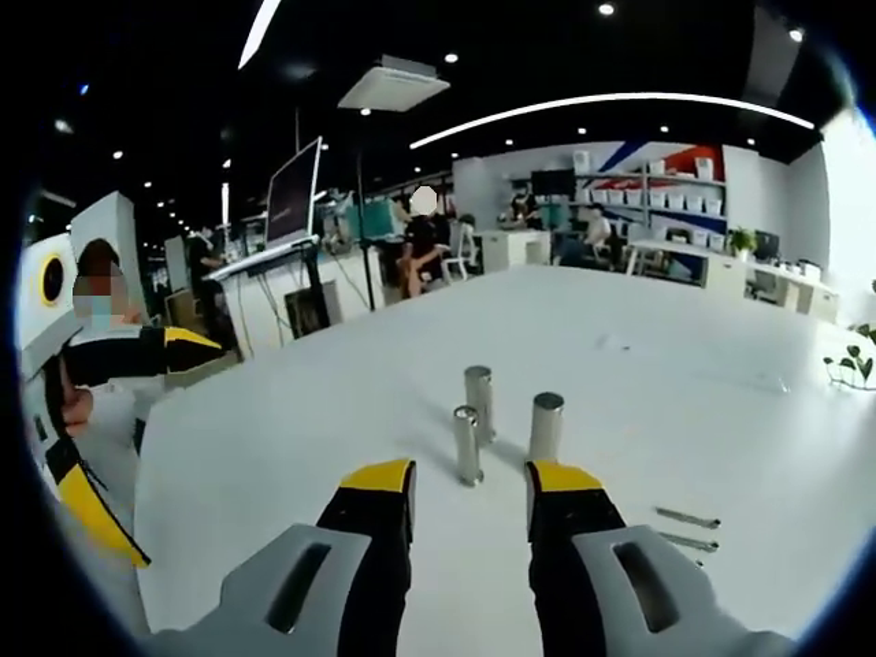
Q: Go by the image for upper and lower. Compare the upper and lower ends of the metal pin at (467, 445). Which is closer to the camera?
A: Upper
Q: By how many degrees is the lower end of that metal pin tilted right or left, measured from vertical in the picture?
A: Right by 5°
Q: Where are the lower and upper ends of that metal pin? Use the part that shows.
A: (470, 485) and (463, 405)
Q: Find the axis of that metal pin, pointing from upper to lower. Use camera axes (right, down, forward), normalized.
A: x=0.11, y=0.95, z=0.30
